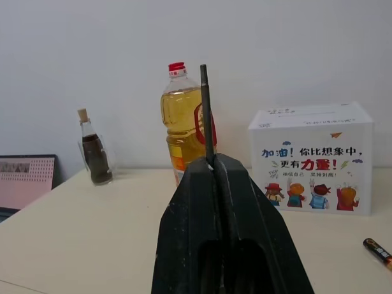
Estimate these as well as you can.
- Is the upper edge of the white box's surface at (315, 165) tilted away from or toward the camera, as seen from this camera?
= Toward the camera
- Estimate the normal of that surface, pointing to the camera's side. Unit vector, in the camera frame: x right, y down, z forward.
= x=-0.35, y=0.38, z=-0.86
